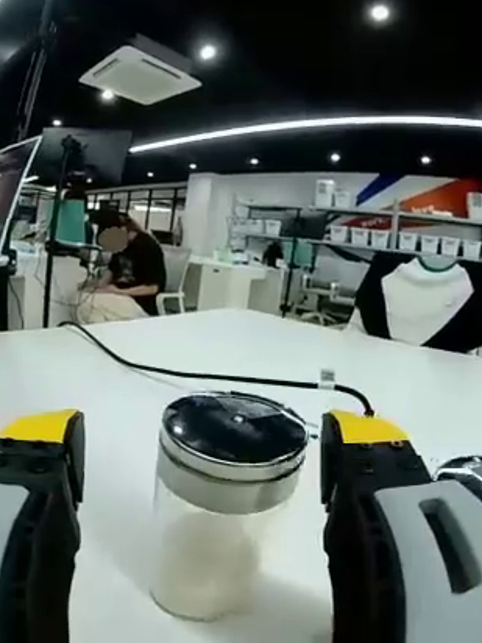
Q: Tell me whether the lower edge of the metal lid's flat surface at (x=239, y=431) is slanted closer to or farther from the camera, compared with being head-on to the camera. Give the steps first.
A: Normal (right, down, forward): x=0.12, y=-0.96, z=-0.26
Result: Closer
